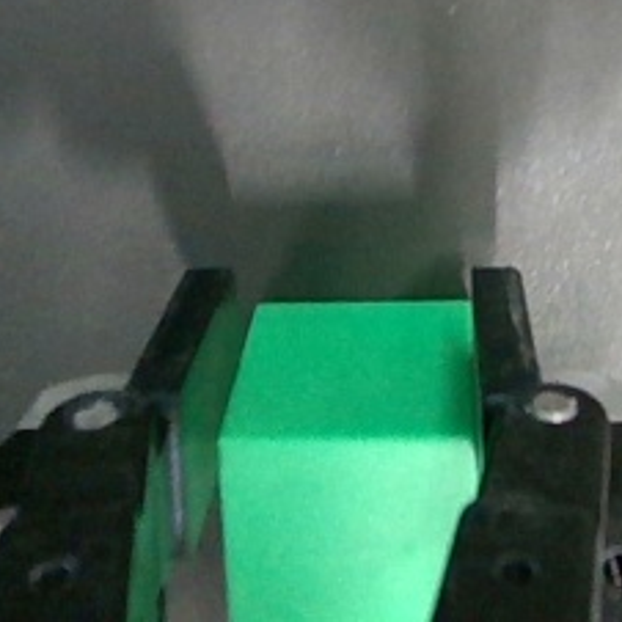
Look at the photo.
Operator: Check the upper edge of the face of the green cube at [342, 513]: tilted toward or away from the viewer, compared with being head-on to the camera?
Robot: toward
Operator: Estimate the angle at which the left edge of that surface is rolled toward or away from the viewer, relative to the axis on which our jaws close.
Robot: away by 2 degrees
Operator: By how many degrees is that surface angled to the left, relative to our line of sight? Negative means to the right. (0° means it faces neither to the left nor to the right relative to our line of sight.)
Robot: 7
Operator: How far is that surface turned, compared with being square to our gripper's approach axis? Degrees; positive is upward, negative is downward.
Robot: -3
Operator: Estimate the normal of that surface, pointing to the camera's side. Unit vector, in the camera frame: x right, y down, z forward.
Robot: [-0.13, 0.44, -0.89]
